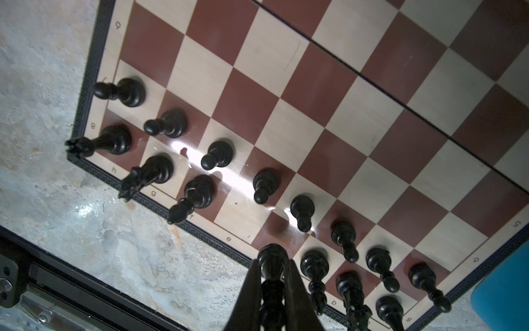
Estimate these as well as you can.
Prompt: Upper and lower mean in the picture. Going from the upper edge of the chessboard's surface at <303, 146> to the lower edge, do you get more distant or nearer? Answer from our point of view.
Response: more distant

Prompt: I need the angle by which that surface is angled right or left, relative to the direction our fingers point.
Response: left by 6°

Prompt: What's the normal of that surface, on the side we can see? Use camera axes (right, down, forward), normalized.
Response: (-0.13, 0.29, -0.95)

